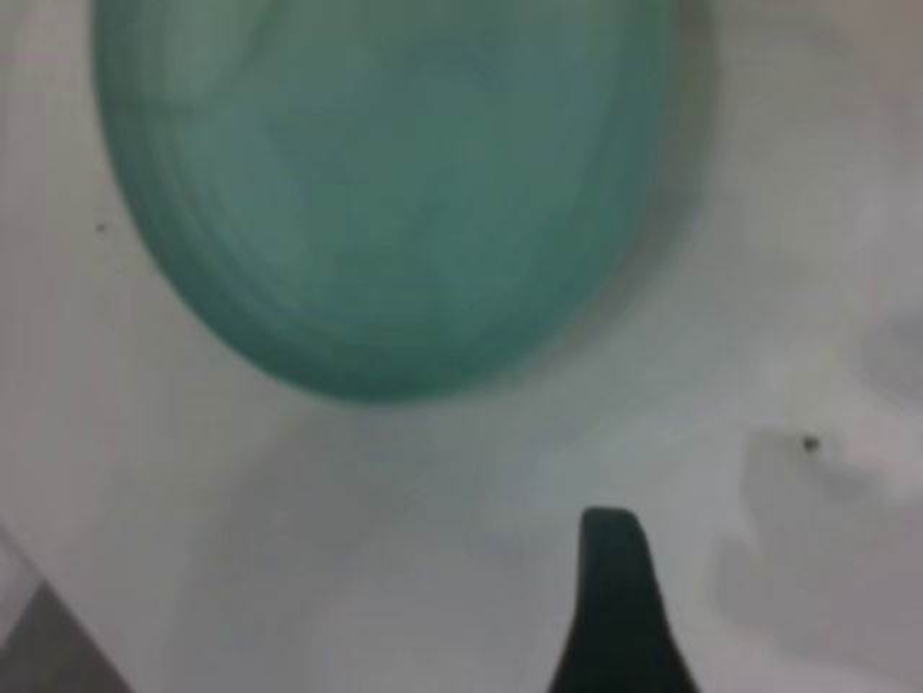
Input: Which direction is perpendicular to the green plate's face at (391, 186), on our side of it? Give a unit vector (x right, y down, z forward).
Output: (-0.38, -0.05, -0.92)
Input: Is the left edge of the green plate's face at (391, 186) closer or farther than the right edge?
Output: Farther.
